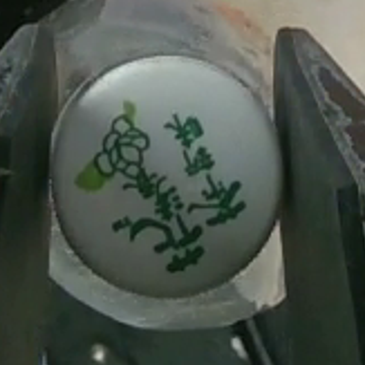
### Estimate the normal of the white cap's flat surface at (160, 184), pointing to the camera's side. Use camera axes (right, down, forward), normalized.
x=0.04, y=0.24, z=-0.97

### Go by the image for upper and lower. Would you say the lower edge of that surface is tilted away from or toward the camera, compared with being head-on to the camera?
away from the camera

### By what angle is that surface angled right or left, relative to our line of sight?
right by 1 degree

